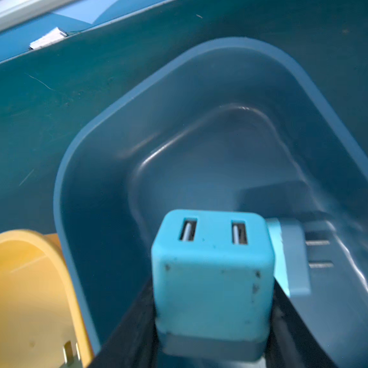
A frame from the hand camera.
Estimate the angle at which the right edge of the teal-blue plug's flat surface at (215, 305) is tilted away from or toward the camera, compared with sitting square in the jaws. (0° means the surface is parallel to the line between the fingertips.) 2° toward the camera
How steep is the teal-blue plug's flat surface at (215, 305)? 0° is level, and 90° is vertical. 25°
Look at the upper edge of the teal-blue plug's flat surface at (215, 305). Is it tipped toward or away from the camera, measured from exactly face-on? toward the camera
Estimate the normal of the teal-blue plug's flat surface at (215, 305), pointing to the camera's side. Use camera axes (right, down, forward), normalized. x=-0.13, y=0.30, z=-0.94
